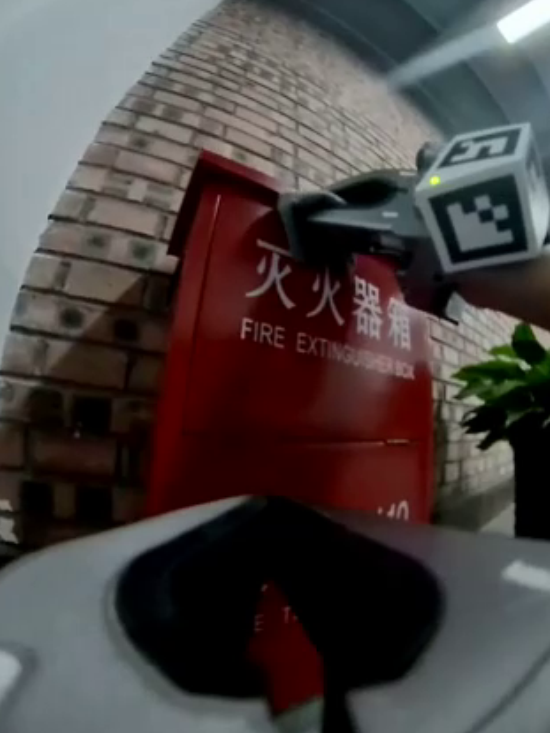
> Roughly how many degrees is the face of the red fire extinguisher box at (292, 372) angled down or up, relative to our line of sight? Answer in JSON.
{"direction": "up", "degrees": 8}
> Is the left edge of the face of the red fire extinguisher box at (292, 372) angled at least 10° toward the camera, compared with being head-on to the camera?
yes
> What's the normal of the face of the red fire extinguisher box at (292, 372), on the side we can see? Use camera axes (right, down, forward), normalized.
x=0.50, y=-0.13, z=-0.86
